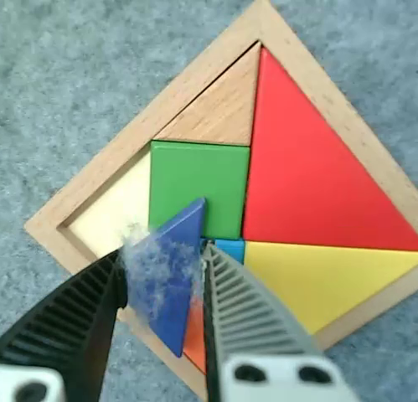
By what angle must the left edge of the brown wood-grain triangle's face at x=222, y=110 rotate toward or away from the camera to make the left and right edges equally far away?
Turn it 5 degrees away from the camera.

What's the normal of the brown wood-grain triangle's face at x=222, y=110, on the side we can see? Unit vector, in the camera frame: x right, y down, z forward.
x=0.05, y=0.27, z=-0.96

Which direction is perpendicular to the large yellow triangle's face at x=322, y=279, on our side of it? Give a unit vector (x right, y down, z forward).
x=0.07, y=0.30, z=-0.95

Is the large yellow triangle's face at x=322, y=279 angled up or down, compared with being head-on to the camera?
Down.

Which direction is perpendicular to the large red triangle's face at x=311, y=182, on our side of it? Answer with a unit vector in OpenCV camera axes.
x=0.07, y=0.28, z=-0.96

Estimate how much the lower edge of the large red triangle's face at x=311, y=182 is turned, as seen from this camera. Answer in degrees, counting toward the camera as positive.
-14

